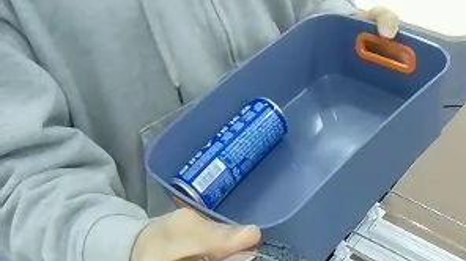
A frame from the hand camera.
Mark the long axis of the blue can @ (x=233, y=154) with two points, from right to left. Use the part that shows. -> (x=280, y=110) and (x=187, y=199)
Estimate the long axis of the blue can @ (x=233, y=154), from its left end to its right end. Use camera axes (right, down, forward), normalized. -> (0.68, -0.61, 0.42)
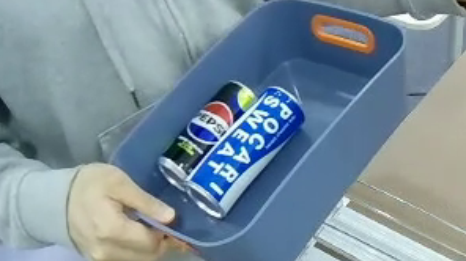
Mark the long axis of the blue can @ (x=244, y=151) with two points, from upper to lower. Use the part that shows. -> (x=292, y=95) and (x=199, y=207)
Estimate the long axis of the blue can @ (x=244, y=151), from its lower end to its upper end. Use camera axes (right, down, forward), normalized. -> (0.61, -0.70, 0.36)
